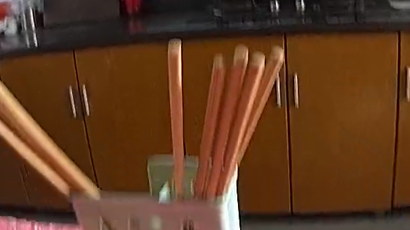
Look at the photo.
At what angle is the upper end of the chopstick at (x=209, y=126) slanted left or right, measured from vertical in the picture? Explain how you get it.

Ends: upper (x=221, y=55); lower (x=199, y=198)
Result: right by 9°

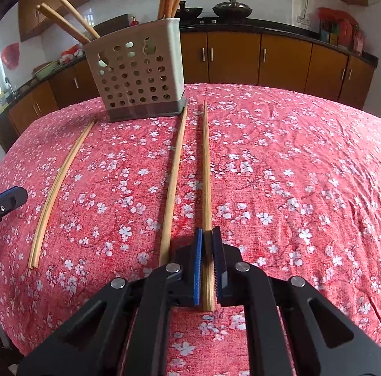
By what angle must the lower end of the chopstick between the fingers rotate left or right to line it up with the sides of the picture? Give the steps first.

Ends: lower (x=209, y=311); upper (x=205, y=100)
Result: turn it left by 1°

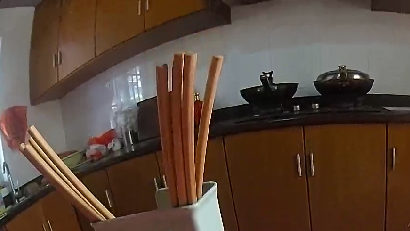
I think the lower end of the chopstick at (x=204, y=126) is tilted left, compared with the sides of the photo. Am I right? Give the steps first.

Ends: lower (x=197, y=198); upper (x=218, y=55)
Result: yes

